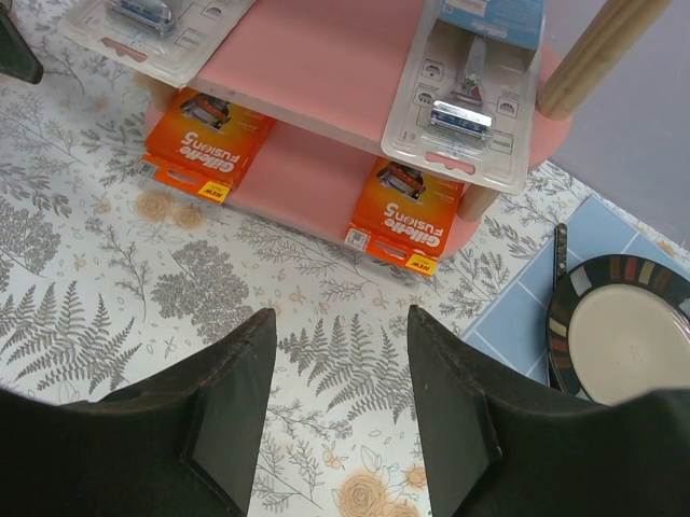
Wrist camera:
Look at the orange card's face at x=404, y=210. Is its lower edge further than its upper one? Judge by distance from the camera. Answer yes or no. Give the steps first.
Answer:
Normal (right, down, forward): [0.10, -0.39, -0.92]
Result: no
